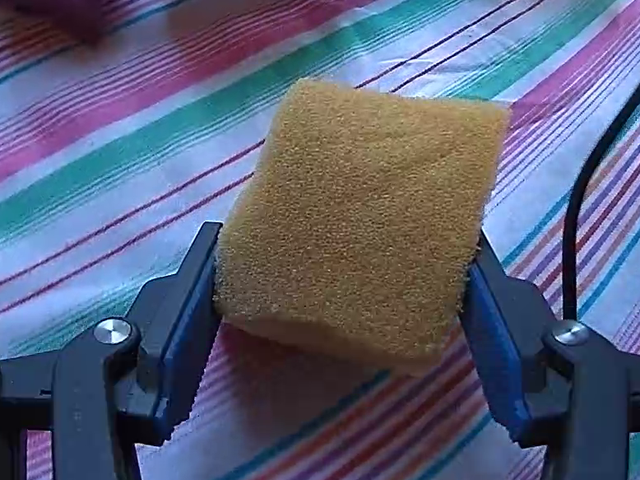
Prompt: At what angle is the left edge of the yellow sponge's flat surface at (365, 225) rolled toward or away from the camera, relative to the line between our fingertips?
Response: 2° away.

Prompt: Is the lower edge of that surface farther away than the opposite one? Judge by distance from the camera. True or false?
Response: False.

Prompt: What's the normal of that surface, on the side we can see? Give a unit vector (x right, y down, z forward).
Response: [-0.06, -0.19, -0.98]

